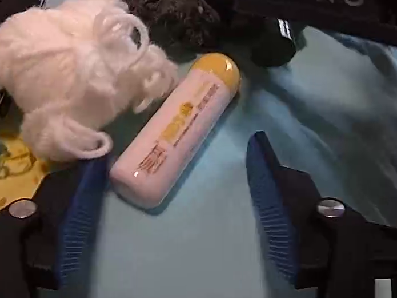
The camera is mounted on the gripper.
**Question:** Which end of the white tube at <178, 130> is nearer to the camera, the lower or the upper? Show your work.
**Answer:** Ends: lower <126, 200>; upper <229, 58>
Axis, upper to lower (right, down, forward): x=-0.49, y=0.75, z=-0.44
Result: lower

